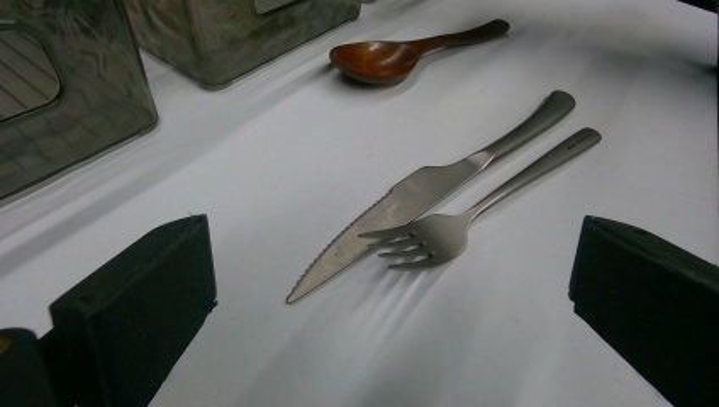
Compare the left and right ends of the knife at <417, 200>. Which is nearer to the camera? The left end.
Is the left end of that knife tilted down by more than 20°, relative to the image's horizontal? Yes.
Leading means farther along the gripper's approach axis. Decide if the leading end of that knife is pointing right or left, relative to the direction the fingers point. Right.
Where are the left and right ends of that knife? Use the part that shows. <278, 289> and <574, 99>
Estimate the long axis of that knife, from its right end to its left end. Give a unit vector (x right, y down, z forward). (-0.76, 0.45, -0.47)
